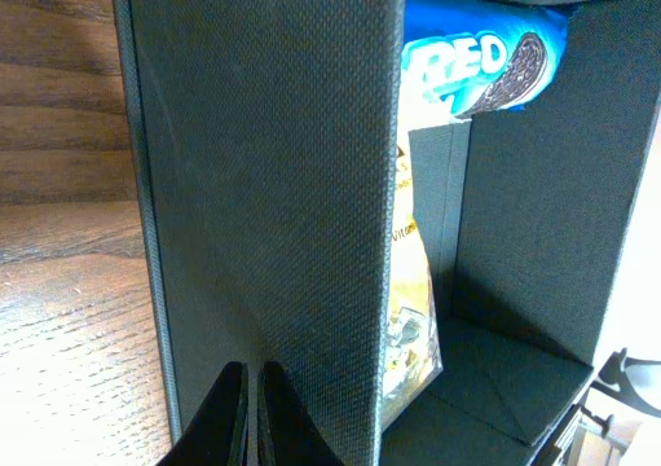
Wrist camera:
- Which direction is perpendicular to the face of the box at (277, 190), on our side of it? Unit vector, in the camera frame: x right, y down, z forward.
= (-0.62, 0.23, -0.74)
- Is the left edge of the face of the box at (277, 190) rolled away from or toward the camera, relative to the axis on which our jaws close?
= away from the camera
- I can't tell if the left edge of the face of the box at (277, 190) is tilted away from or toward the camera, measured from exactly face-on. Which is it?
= away from the camera
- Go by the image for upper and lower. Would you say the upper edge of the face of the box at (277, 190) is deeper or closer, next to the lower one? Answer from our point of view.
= closer
